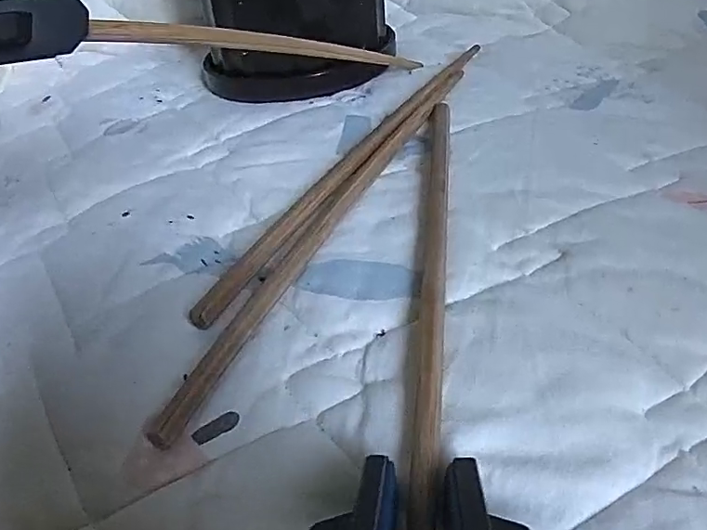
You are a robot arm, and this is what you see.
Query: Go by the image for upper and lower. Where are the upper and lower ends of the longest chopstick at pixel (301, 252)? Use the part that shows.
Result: (460, 69) and (154, 446)
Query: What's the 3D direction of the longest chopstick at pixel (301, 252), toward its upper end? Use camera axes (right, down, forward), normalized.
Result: (0.45, -0.63, 0.63)
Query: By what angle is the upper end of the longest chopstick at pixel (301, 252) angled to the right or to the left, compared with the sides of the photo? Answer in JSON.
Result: {"direction": "right", "degrees": 39}
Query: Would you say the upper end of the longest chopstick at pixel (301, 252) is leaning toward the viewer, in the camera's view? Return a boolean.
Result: false
